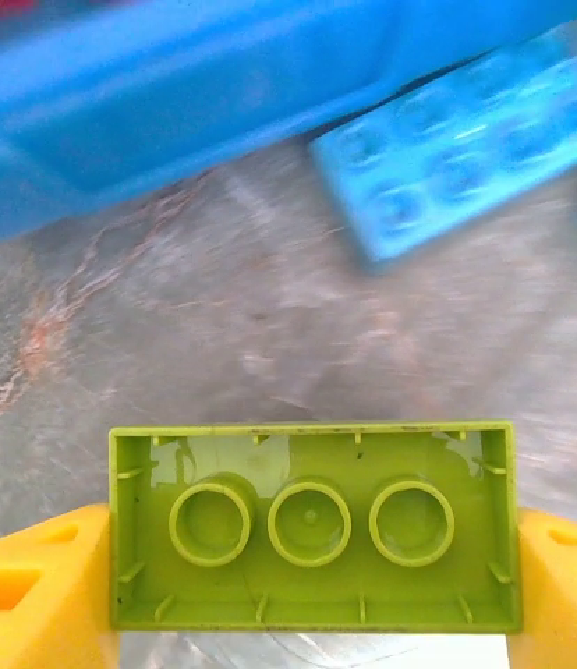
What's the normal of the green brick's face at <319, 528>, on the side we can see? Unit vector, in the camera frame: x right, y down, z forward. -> (-0.11, -0.14, -0.98)
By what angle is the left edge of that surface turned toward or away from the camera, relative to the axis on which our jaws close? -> 3° away
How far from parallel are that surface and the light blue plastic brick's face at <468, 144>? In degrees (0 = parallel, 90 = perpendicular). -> 9°
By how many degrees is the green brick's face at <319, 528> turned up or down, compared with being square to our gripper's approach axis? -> 34° up
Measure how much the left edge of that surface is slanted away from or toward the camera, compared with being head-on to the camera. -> 3° away
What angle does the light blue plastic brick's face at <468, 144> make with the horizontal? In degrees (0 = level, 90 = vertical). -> 3°
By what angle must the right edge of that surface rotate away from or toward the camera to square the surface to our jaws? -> turn it 4° toward the camera
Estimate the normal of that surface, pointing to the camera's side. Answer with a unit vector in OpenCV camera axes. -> (0.01, -0.05, -1.00)
